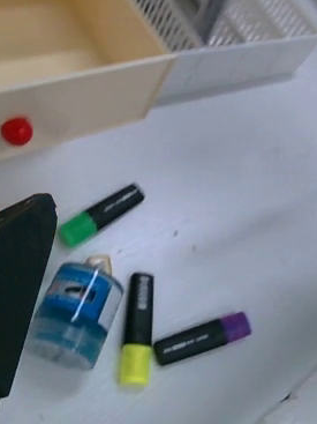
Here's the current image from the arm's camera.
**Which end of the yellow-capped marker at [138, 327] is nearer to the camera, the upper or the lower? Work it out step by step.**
Ends: upper [142, 273]; lower [134, 386]
Axis, lower to upper (right, down, forward): x=0.04, y=-0.87, z=0.49
Result: the lower end

